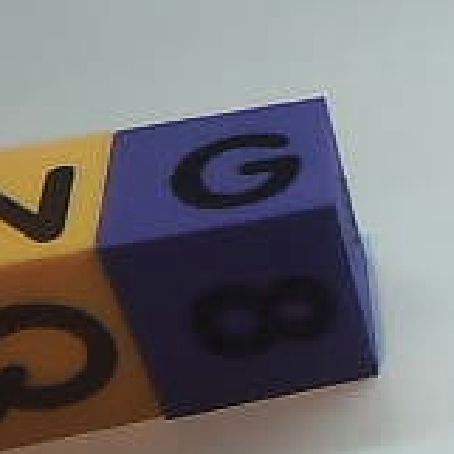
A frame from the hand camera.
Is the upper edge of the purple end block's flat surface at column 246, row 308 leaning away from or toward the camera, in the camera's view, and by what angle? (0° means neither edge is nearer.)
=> toward by 37 degrees
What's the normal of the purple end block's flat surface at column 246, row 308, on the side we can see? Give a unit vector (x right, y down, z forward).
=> (-0.05, 0.55, -0.84)
